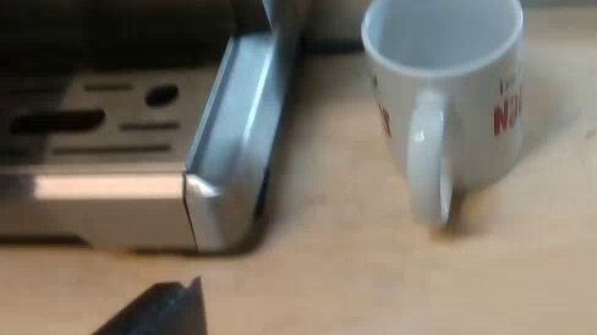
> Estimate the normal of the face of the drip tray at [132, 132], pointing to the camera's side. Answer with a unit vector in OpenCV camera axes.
[-0.20, -0.65, -0.73]
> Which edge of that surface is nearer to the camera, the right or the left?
right
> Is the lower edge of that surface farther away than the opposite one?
no
